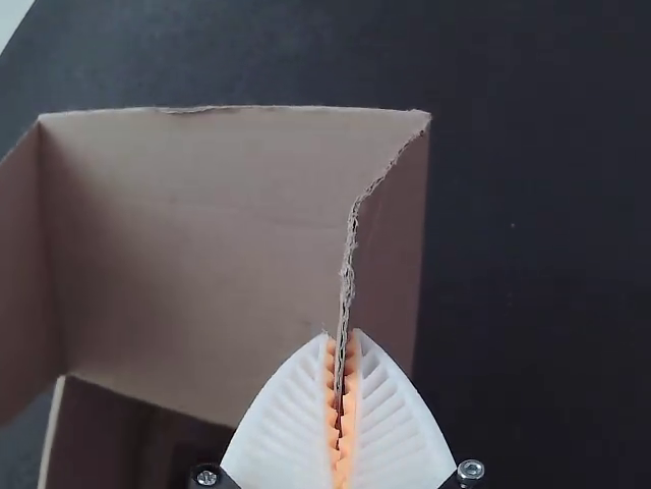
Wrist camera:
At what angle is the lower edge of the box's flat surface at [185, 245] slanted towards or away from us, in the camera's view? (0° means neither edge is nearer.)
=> 15° away.
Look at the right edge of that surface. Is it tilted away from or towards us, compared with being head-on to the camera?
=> Towards.
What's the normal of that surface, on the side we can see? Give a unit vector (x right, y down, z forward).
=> [-0.25, 0.23, -0.94]
